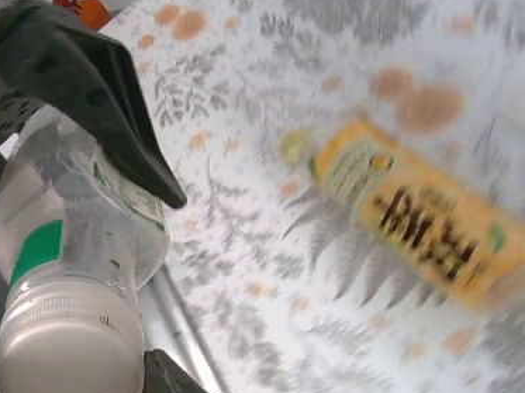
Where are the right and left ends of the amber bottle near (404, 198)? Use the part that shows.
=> (520, 290) and (301, 118)
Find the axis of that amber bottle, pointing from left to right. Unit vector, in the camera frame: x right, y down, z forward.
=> x=0.61, y=0.61, z=-0.51
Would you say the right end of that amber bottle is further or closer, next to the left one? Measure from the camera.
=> closer
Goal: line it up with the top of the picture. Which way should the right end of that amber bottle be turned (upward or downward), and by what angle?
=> turn it up by 38 deg
